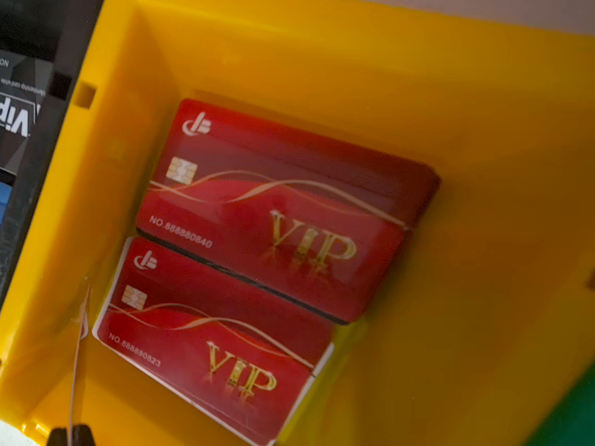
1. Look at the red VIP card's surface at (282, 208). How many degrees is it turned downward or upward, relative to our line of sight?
0°
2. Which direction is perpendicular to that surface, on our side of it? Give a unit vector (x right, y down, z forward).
(0.12, 0.03, -0.99)
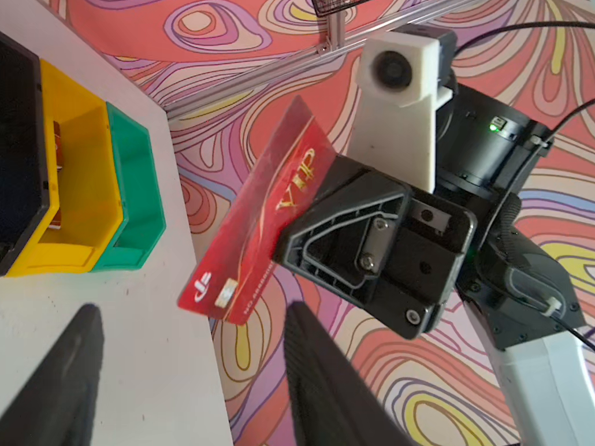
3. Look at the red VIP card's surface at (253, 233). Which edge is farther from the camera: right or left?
the right edge
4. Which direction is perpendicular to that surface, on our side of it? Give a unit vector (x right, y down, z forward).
(0.80, 0.40, -0.45)
